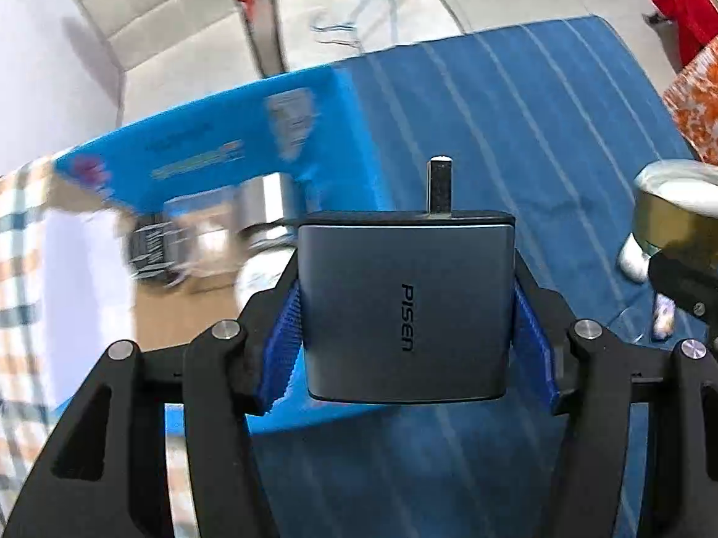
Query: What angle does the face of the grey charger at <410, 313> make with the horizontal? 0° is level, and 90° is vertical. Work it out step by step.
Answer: Normal (right, down, forward): (-0.12, 0.19, -0.97)
Up: (-0.12, -0.15, -0.98)
Result: 19°
